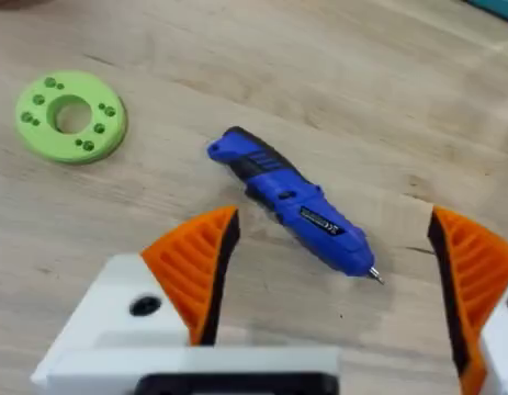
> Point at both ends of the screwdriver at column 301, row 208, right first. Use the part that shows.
column 380, row 284 and column 222, row 131
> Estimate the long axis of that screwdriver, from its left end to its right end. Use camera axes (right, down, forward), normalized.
(0.71, 0.70, -0.09)
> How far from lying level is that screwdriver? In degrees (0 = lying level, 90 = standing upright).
4°
